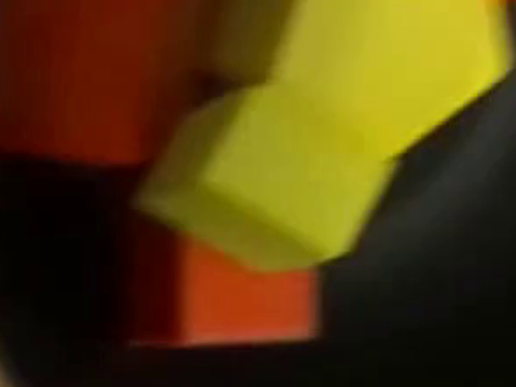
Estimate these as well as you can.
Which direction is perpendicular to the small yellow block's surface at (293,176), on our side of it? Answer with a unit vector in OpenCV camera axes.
(0.40, -0.06, -0.91)
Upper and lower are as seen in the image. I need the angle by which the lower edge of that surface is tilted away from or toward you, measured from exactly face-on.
toward by 4 deg
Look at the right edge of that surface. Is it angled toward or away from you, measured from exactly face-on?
away
